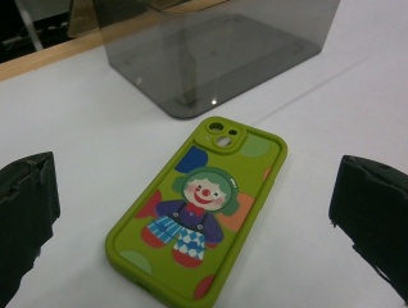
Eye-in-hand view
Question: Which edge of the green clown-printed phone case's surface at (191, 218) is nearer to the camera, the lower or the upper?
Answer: The lower edge

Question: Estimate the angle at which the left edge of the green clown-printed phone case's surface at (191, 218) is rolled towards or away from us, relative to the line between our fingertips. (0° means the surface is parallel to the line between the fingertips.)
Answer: 4° away from us

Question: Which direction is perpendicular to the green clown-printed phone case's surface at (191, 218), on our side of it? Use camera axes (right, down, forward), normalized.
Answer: (0.03, -0.68, -0.73)

